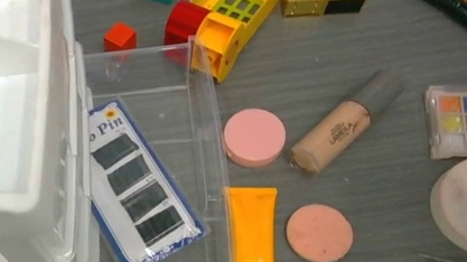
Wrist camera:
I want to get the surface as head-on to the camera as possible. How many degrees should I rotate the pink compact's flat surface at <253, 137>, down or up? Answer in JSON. {"turn": "down", "degrees": 30}
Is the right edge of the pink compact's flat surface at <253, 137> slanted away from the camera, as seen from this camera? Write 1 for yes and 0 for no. 1
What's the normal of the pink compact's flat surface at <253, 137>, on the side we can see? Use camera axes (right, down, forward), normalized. (0.12, -0.50, -0.86)
